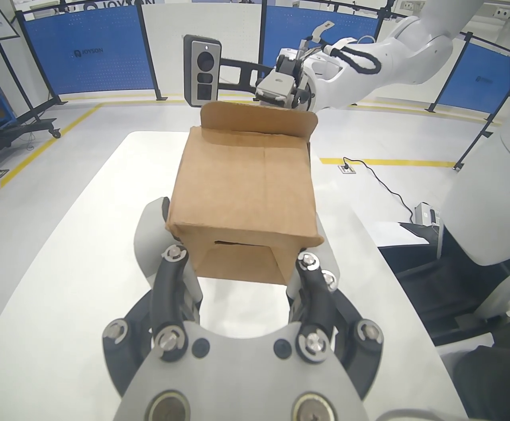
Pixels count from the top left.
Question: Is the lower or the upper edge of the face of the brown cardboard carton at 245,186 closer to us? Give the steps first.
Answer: Normal (right, down, forward): x=0.13, y=-0.49, z=-0.86
Result: Lower.

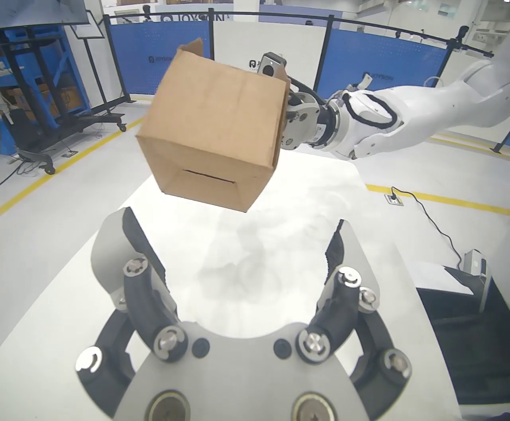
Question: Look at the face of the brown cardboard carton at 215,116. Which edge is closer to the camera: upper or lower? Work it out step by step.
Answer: Normal (right, down, forward): x=0.21, y=-0.28, z=-0.94
Result: Lower.

